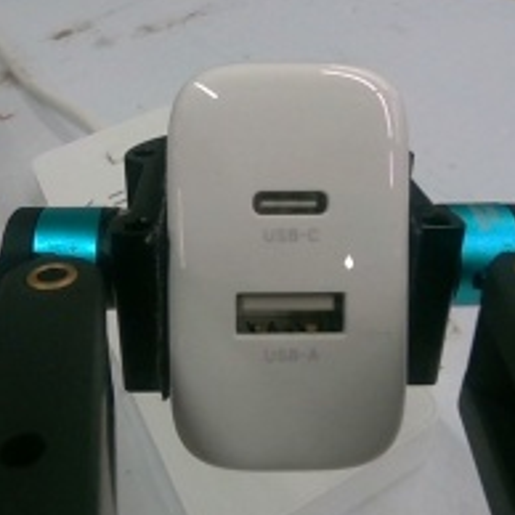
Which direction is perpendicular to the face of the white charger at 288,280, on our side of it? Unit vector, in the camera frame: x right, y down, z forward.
x=0.06, y=0.14, z=-0.99
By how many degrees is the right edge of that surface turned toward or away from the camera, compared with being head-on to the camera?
Away from the camera by 7°.
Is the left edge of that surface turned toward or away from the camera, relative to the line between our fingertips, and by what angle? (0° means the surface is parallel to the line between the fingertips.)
Away from the camera by 1°.
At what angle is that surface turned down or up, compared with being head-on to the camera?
Down by 10°.
